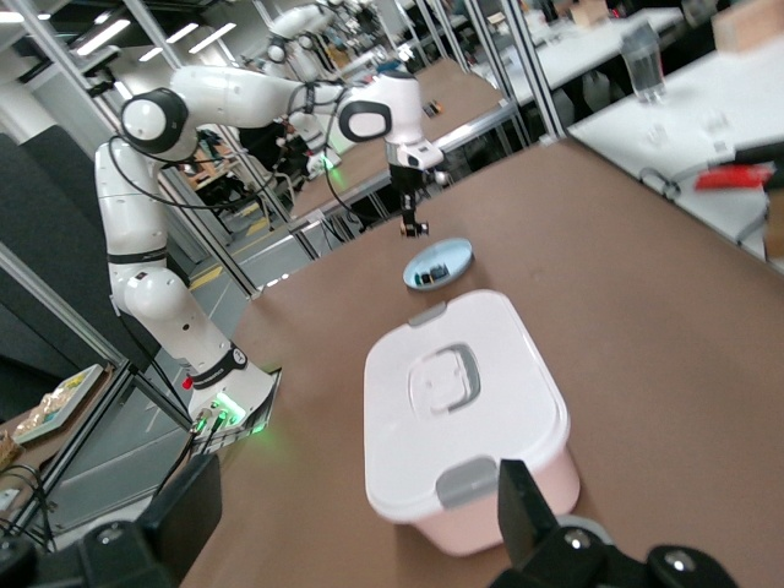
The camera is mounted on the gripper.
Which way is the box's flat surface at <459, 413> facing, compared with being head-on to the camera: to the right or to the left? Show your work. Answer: Normal (right, down, forward): [-0.47, -0.75, -0.47]
Result: left
